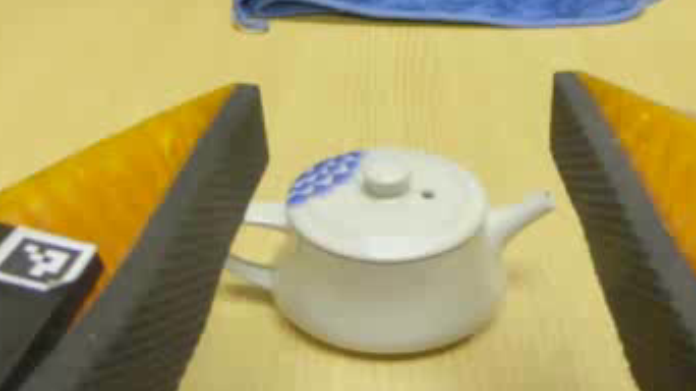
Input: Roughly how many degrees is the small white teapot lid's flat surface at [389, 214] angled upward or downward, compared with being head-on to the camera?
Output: 28 degrees up
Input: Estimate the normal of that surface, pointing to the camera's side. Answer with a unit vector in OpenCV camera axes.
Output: x=-0.03, y=-0.49, z=-0.87
